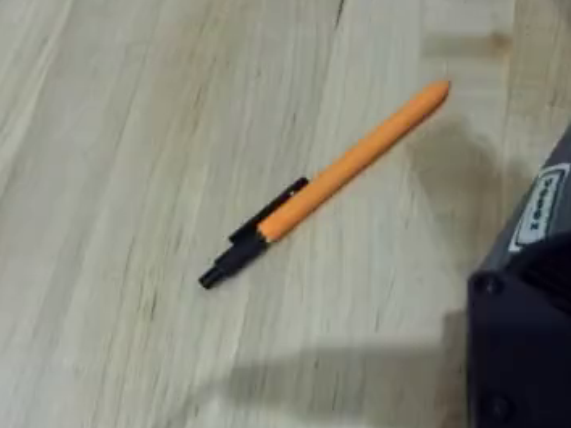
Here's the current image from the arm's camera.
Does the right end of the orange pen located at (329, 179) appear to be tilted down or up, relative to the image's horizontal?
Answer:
Up
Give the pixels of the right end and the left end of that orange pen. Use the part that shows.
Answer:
(450, 84) and (199, 281)
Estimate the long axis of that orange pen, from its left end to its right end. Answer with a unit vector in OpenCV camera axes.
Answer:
x=0.77, y=-0.63, z=0.01
